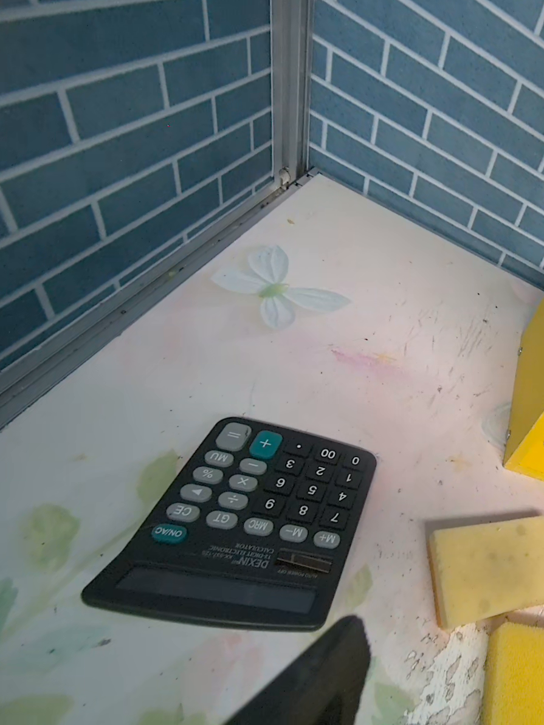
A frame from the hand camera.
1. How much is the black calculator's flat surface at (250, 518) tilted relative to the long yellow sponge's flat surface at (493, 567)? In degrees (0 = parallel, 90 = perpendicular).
9 degrees
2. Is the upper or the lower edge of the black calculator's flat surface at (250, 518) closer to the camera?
lower
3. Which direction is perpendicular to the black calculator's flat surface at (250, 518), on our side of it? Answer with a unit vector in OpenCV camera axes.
x=0.05, y=-0.72, z=-0.69
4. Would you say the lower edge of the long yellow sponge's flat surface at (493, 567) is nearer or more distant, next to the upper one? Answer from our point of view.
nearer
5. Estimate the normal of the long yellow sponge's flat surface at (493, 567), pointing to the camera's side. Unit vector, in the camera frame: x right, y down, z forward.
x=-0.01, y=-0.62, z=-0.78
